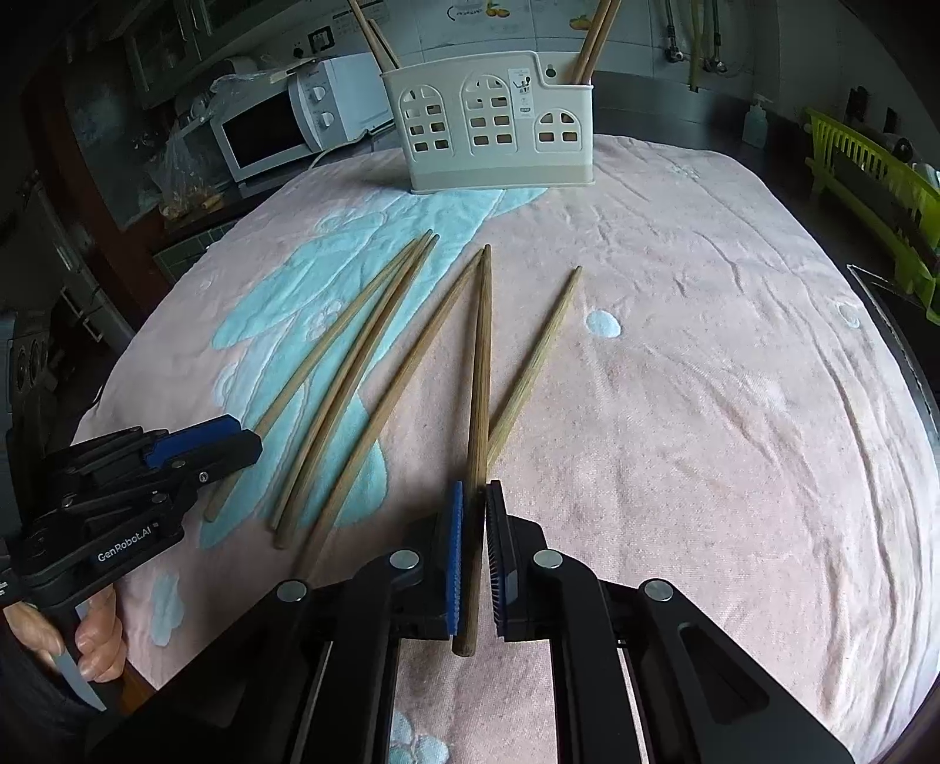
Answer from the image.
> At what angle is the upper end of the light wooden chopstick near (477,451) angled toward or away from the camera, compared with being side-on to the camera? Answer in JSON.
{"direction": "away", "degrees": 44}
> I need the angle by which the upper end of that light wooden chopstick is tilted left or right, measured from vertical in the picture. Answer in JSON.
{"direction": "right", "degrees": 3}
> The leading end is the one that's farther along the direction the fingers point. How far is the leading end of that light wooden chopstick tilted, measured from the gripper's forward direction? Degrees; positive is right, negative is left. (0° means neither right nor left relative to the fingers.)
4
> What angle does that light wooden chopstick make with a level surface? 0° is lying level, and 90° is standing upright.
3 degrees
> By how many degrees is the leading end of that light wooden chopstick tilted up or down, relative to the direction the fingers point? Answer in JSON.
{"direction": "up", "degrees": 37}
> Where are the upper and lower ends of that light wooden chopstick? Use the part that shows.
(486,244) and (465,656)
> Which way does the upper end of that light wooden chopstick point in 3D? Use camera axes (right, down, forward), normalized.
[0.05, -0.75, 0.66]
